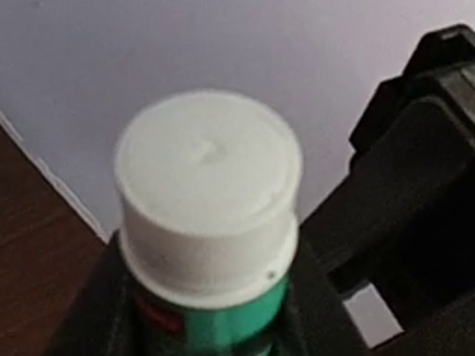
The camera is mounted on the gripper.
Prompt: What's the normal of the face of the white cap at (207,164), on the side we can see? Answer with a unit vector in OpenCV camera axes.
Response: (-0.02, -0.42, -0.91)

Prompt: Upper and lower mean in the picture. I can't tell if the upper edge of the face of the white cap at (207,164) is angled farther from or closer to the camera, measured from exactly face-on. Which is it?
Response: farther

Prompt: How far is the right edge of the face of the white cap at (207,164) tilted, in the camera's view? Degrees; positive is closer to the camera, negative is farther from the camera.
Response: 4

